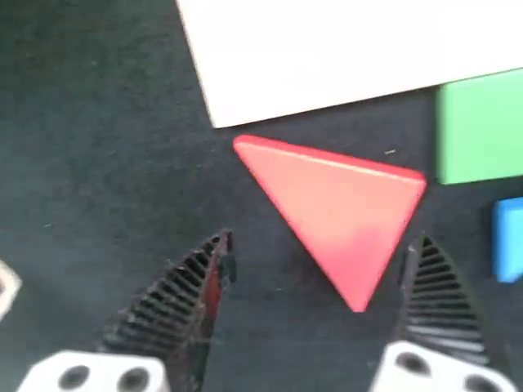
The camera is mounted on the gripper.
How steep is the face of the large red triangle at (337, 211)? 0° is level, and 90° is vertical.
3°
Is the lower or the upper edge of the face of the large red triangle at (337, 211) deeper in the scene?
the lower edge
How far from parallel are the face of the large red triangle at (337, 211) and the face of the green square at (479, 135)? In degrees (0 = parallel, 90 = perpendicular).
2°
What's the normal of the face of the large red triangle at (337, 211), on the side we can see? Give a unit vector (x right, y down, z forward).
x=-0.14, y=0.50, z=-0.85
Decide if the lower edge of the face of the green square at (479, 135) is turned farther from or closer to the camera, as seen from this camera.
farther from the camera
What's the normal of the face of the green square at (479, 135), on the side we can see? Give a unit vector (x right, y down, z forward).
x=-0.11, y=0.49, z=-0.86
